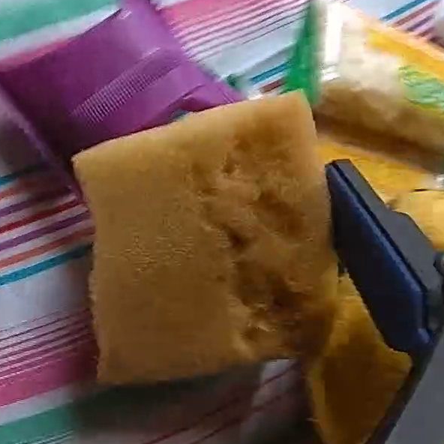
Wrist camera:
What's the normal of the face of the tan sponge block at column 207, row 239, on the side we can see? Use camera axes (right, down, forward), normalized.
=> [0.13, 0.15, -0.98]
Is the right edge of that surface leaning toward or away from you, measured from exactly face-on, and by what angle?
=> 6 degrees away
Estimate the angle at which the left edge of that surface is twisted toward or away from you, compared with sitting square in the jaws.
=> 4 degrees away
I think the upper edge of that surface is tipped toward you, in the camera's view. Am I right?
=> yes
